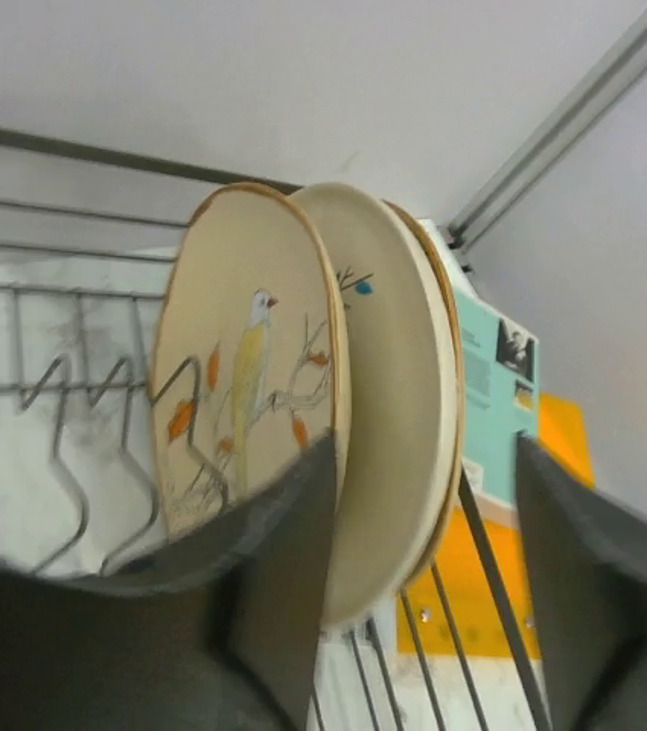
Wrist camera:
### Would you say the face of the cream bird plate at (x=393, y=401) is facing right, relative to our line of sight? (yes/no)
No

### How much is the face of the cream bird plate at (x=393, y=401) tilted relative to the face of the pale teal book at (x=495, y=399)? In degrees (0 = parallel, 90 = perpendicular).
71 deg

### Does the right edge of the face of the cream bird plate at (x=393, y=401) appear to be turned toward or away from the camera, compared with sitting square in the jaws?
Toward the camera

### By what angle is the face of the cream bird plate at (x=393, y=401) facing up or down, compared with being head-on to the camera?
Up by 5 deg

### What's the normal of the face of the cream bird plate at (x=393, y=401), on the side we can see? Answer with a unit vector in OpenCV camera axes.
[-0.65, -0.12, -0.75]

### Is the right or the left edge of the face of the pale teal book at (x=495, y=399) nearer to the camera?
The left edge

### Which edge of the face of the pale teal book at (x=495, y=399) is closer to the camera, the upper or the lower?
The lower edge

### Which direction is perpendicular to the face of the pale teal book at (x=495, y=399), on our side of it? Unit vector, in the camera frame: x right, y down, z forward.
[0.45, -0.48, -0.75]

